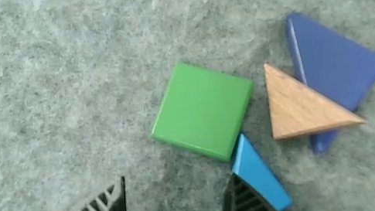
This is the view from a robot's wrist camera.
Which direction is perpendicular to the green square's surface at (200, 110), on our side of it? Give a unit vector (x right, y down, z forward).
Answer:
(-0.03, -0.27, -0.96)
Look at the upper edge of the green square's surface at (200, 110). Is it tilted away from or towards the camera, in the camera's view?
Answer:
away
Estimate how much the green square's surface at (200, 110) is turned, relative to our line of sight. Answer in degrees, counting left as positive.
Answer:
0
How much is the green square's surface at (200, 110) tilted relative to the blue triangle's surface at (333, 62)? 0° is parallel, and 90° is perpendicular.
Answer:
1 deg
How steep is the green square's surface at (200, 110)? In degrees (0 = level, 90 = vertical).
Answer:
3 deg
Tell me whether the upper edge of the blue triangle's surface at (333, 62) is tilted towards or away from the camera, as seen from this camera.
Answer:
away
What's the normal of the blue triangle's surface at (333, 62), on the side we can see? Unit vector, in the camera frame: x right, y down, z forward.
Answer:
(-0.02, -0.28, -0.96)
